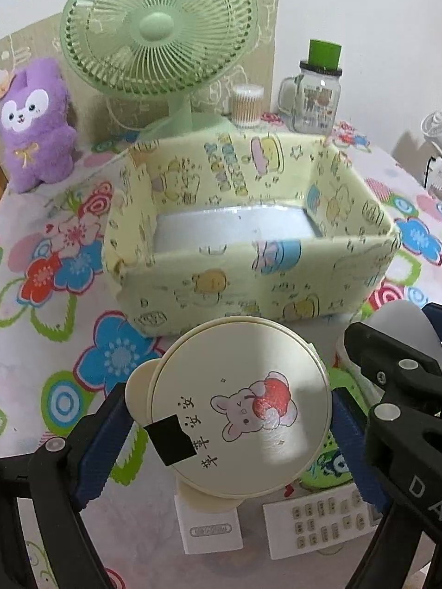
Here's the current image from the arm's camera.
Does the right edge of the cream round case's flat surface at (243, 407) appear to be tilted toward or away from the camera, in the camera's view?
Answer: away
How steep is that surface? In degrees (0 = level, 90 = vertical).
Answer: 14 degrees
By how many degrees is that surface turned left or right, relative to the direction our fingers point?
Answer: right by 7 degrees
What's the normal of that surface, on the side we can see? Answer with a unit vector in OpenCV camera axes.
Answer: (0.09, -0.34, -0.94)
